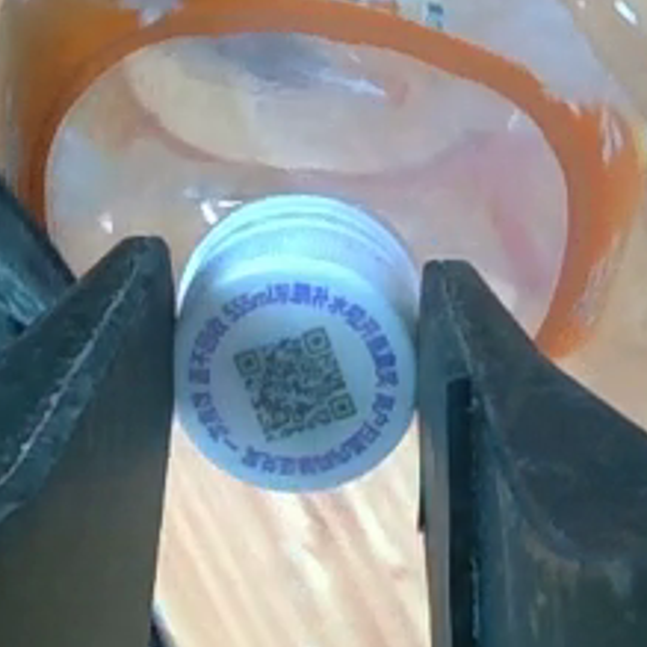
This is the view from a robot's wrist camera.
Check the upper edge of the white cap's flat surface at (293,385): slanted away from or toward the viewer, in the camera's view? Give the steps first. Normal (right, down, forward): [-0.02, 0.45, -0.89]
Result: toward
